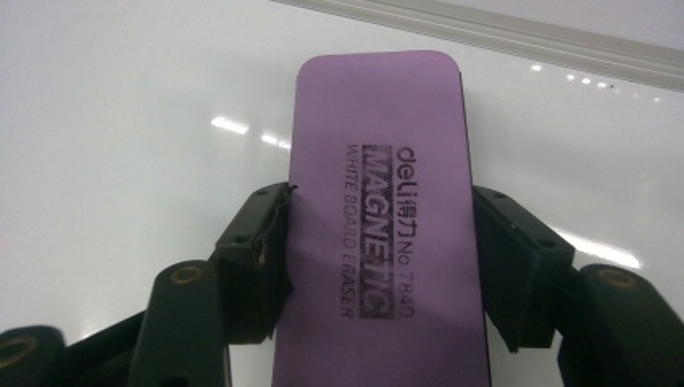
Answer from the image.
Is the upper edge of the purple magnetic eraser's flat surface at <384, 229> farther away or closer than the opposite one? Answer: farther away
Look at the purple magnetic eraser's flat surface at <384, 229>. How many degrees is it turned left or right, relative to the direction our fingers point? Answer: 7 degrees left
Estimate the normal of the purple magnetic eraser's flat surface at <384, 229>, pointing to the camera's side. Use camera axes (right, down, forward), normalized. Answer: x=-0.09, y=-0.25, z=-0.96
